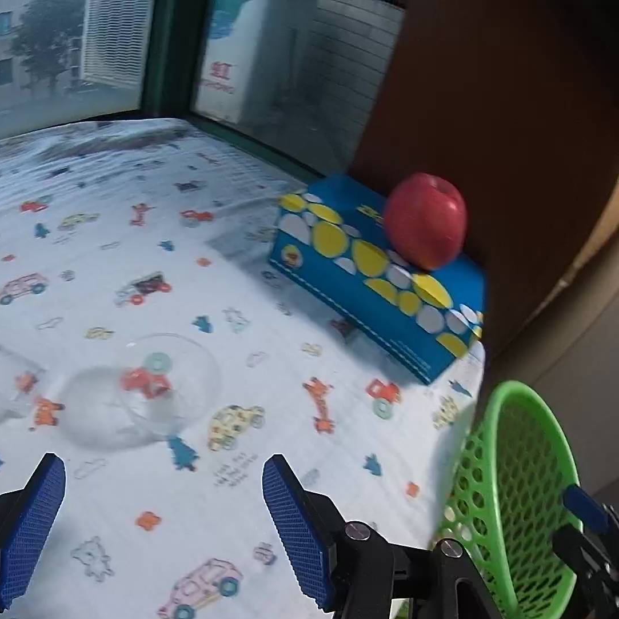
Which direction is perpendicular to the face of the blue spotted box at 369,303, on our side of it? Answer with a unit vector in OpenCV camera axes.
[-0.51, 0.55, -0.66]
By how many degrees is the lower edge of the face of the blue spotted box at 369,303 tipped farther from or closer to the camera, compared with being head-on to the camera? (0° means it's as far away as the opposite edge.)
farther from the camera by 35°
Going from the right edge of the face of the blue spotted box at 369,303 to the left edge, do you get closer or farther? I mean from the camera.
farther
